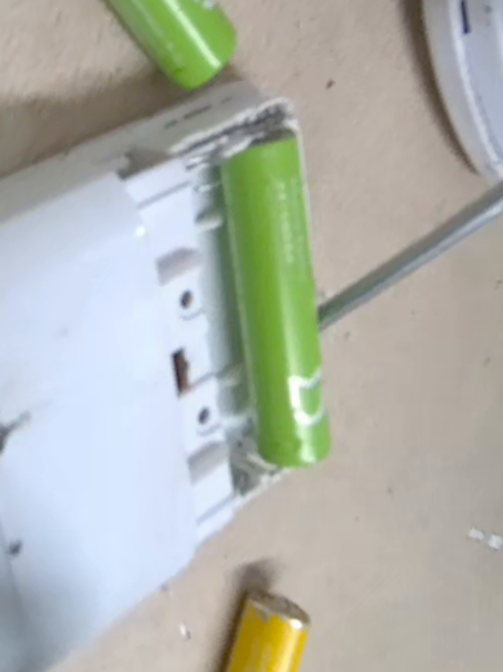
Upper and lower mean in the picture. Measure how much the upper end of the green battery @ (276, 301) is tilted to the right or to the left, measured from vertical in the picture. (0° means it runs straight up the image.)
to the left by 7 degrees

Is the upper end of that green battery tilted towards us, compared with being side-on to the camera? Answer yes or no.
yes

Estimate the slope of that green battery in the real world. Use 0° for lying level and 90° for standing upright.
3 degrees

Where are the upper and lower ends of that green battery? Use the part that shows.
(254, 136) and (297, 468)

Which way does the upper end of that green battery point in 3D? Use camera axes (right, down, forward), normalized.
x=-0.13, y=-0.93, z=-0.35

